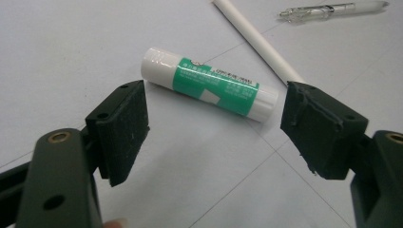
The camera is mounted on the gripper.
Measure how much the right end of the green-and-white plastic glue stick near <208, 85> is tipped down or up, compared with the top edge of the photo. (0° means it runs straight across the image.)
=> Down by 20°
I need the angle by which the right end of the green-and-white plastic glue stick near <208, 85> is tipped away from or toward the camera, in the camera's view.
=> Toward by 10°
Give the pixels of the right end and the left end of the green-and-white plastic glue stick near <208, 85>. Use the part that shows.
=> <274, 109> and <142, 61>
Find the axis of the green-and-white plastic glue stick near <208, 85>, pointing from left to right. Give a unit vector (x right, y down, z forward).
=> x=0.92, y=0.36, z=-0.14
